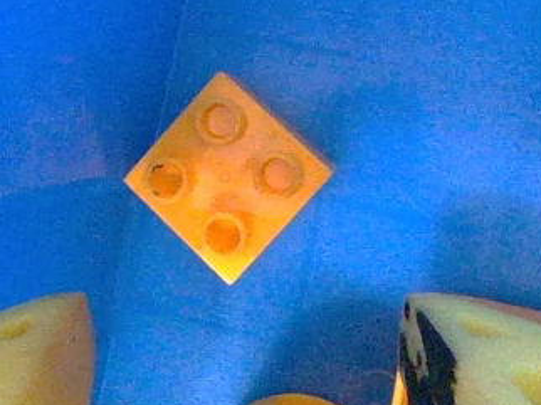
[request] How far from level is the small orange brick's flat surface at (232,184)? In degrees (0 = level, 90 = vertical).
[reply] 4 deg
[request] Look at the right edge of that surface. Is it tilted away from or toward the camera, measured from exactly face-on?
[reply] Toward the camera
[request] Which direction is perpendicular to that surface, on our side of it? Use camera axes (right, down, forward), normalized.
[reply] [-0.09, 0.05, -0.99]
